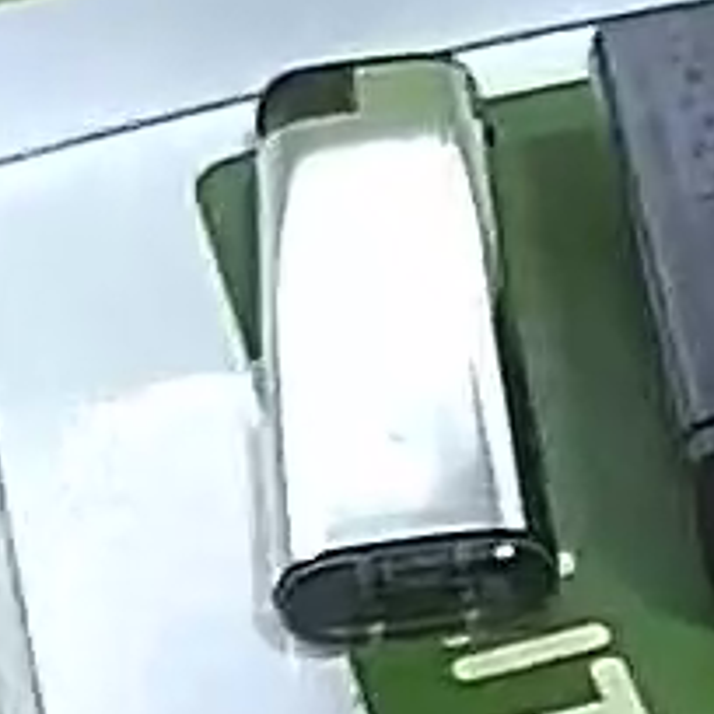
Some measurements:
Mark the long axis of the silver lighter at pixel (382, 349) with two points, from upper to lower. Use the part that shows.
(352, 62) and (415, 637)
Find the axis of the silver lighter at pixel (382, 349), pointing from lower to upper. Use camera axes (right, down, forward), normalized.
[-0.06, -0.61, 0.79]
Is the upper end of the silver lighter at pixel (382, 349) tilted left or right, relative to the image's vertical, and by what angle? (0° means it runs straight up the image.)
6° left.
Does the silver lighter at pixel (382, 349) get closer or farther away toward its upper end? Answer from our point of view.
Farther away.
